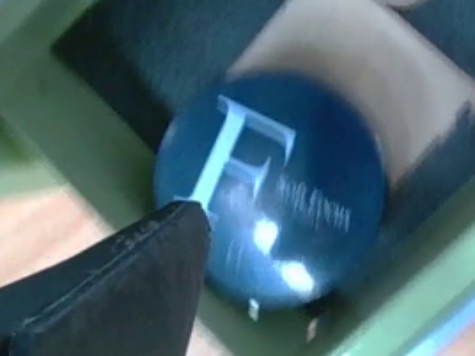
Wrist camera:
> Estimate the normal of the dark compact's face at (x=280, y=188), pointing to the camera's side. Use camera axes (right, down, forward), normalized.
[-0.24, 0.12, -0.96]
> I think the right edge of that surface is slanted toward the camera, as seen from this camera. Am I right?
Yes.
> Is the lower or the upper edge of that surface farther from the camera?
Lower.
